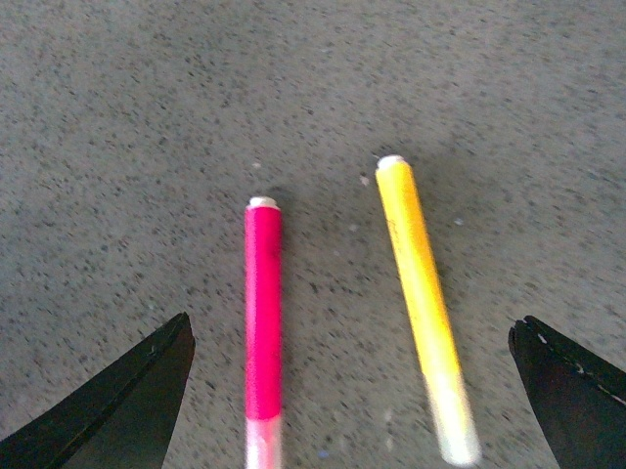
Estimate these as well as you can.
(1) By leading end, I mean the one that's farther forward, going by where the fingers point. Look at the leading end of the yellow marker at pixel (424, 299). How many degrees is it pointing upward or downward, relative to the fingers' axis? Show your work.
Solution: Ends: upper (389, 156); lower (465, 466)
Axis, lower to upper (right, down, forward): x=-0.20, y=-0.96, z=0.18
Fingers: x=0.00, y=-0.49, z=0.87
Result: 50 degrees up
